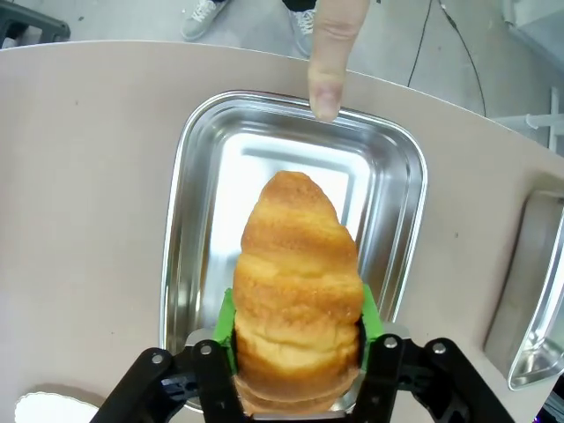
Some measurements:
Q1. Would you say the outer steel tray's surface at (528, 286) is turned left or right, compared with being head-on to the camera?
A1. Left.

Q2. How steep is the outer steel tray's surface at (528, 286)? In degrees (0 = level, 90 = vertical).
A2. 84 degrees.

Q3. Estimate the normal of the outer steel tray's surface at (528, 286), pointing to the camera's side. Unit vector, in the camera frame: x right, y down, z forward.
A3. x=-0.99, y=-0.15, z=0.01

